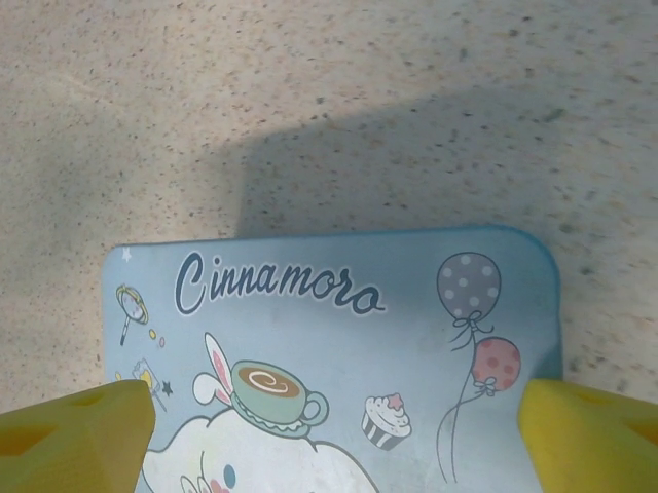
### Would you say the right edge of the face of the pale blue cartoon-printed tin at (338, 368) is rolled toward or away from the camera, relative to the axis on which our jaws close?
toward the camera

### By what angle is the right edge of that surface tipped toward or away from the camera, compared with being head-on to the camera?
26 deg toward the camera

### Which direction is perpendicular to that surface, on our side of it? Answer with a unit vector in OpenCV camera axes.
(-0.45, -0.02, -0.89)

